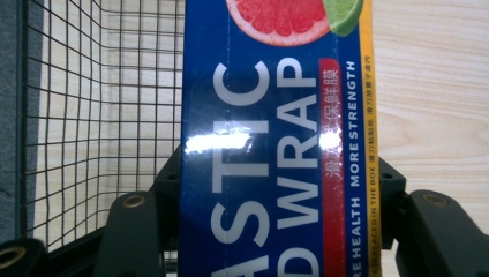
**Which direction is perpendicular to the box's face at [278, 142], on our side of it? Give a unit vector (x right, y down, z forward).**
[0.01, -0.08, -1.00]

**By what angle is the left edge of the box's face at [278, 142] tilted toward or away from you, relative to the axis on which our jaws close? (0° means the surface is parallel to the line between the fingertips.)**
0°

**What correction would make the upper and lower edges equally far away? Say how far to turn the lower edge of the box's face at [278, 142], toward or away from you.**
turn it away from me by 3°

